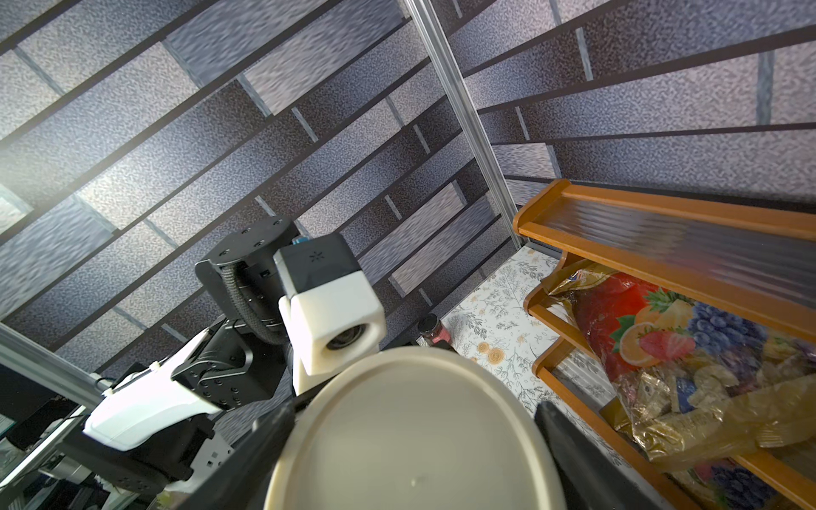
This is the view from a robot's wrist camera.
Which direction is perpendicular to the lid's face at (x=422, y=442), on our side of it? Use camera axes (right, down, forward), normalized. (-0.14, -0.59, -0.80)
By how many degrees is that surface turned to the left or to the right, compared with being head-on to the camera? 6° to the left
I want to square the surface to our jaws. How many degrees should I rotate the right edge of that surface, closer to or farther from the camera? turn it 7° farther from the camera
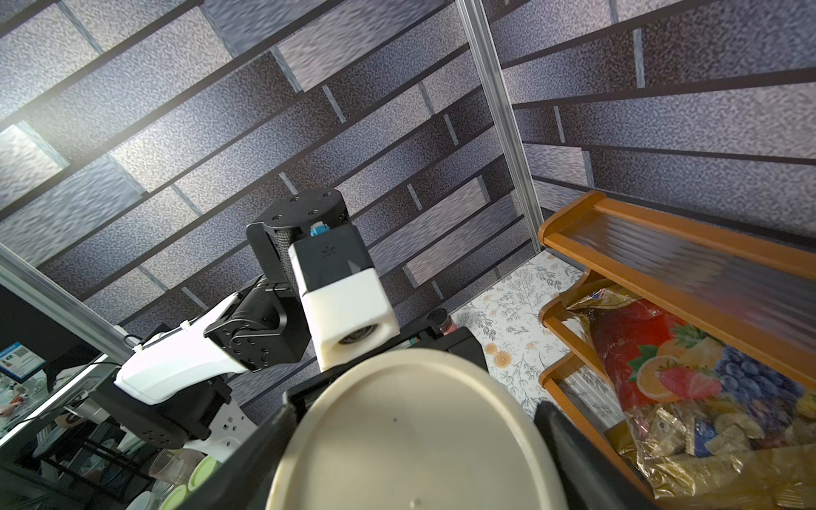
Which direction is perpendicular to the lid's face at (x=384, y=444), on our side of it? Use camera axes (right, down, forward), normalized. (-0.12, -0.41, -0.91)
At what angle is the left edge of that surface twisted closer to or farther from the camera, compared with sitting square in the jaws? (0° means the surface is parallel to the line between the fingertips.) 6° farther from the camera
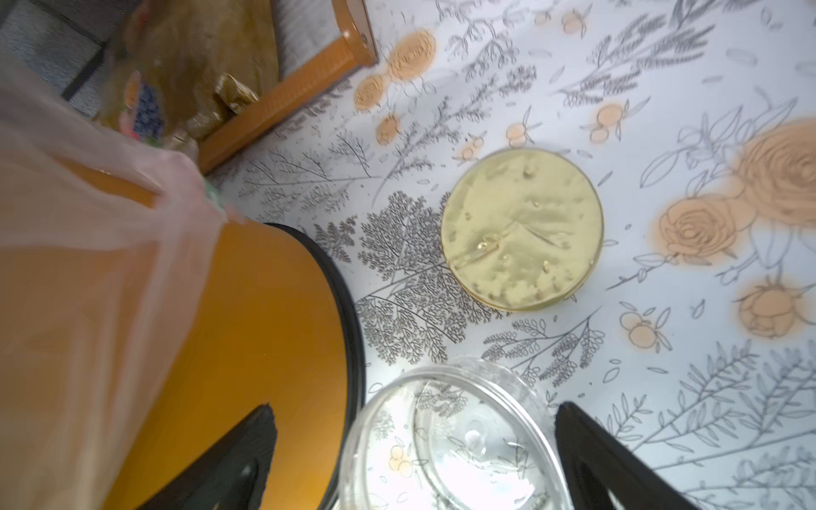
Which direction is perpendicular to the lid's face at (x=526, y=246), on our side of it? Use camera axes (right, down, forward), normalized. (-0.32, -0.12, -0.94)
